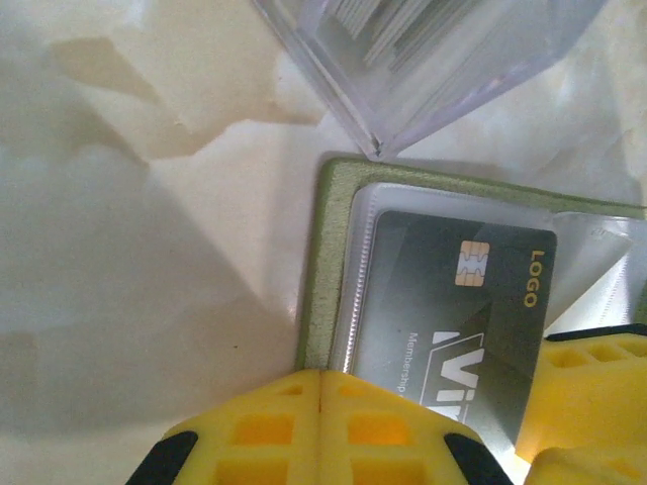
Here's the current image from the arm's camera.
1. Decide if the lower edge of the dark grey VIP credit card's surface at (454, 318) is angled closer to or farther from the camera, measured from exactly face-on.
Farther from the camera
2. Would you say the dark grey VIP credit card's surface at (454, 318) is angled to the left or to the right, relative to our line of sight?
To the right
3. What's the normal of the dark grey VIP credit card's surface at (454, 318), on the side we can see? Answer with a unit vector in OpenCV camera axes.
(0.36, 0.18, -0.91)
